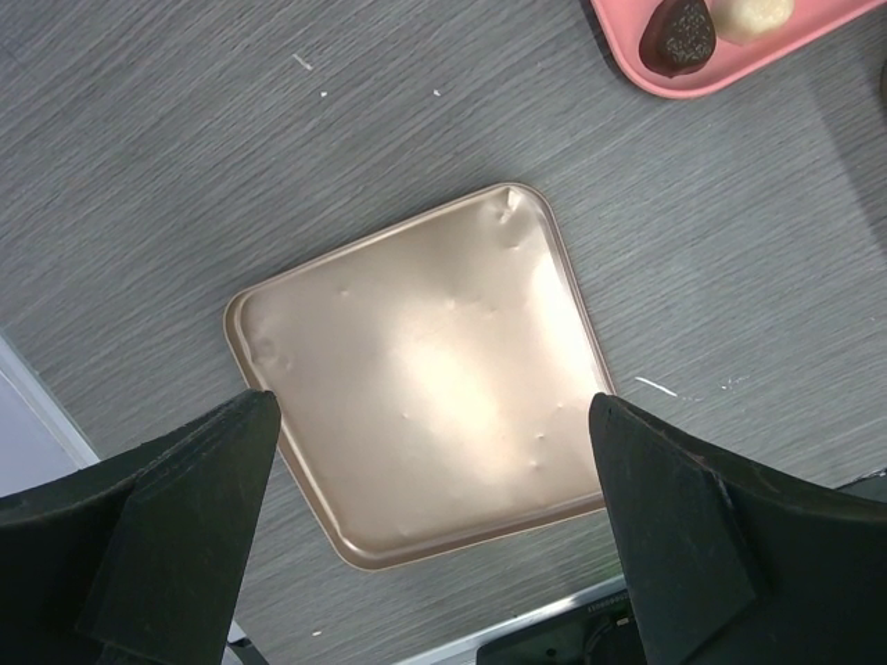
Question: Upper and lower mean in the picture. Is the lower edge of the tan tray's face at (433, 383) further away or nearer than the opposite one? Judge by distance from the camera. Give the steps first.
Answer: Normal (right, down, forward): (-0.11, 0.28, -0.95)
Result: Further away.

